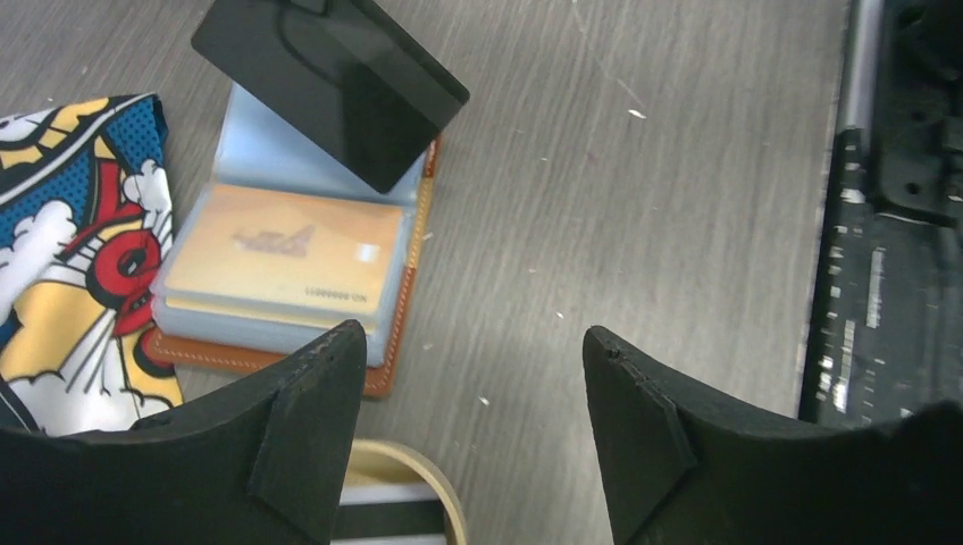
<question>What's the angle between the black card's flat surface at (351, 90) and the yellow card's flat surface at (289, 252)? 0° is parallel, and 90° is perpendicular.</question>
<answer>57 degrees</answer>
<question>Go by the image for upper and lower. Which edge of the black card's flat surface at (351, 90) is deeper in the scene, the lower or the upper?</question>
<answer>the lower edge</answer>
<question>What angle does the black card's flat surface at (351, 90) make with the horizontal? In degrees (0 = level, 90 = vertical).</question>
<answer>45 degrees</answer>
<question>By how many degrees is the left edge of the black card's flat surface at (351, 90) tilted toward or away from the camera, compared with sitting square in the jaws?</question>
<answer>4 degrees toward the camera</answer>
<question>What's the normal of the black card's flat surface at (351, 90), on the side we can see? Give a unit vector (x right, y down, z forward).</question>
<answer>[0.07, 0.47, -0.88]</answer>
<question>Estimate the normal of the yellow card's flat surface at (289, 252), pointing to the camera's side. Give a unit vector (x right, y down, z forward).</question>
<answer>[0.05, -0.49, -0.87]</answer>
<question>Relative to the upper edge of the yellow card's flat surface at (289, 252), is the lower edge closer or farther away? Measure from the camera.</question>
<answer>closer</answer>
